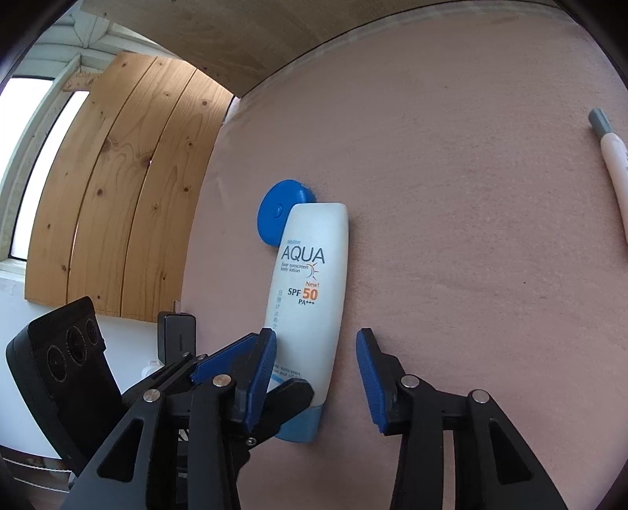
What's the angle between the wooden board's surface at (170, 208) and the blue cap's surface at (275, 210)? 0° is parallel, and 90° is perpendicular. 75 degrees
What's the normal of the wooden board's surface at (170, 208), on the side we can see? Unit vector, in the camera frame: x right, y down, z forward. (0.59, -0.06, -0.81)
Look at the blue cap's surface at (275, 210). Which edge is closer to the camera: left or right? the right edge
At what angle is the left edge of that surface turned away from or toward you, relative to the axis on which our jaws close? 39 degrees away from me
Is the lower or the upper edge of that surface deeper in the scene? the upper edge
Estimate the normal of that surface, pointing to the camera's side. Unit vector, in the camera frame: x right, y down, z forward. (-0.63, -0.13, -0.76)
